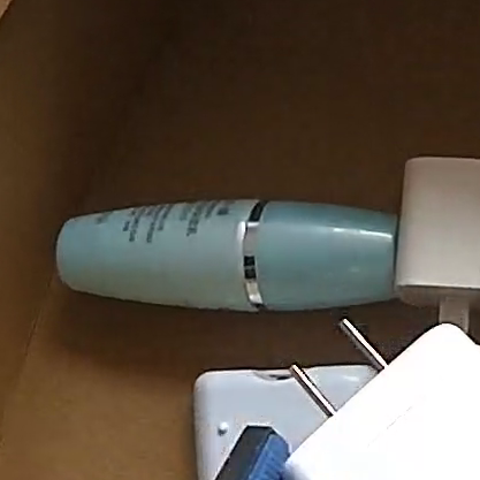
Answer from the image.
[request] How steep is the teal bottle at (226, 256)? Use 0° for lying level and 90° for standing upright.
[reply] 1°
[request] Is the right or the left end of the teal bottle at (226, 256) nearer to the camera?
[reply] right
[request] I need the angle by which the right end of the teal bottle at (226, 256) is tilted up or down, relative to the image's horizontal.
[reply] down by 3°
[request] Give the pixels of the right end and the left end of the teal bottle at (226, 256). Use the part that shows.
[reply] (398, 266) and (55, 246)
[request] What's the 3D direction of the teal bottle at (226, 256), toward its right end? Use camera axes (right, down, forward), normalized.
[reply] (0.95, 0.05, -0.32)
